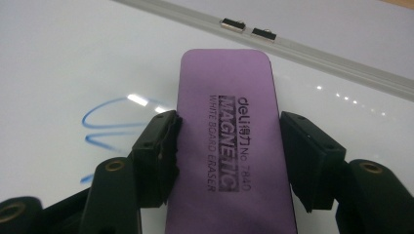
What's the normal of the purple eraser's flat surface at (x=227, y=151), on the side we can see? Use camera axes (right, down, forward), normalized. x=0.00, y=-0.41, z=-0.91
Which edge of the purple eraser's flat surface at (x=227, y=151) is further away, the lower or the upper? Upper.
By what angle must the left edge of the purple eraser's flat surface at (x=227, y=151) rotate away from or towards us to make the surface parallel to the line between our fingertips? Turn it 1° towards us.
